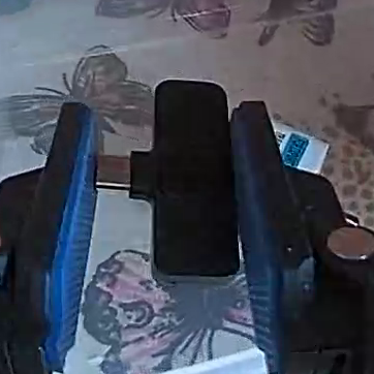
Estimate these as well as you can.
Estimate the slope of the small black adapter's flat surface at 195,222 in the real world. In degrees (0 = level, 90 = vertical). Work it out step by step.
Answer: Normal (right, down, forward): x=-0.05, y=-0.31, z=-0.95
Up: x=0.07, y=-0.49, z=-0.87
Result: 13°
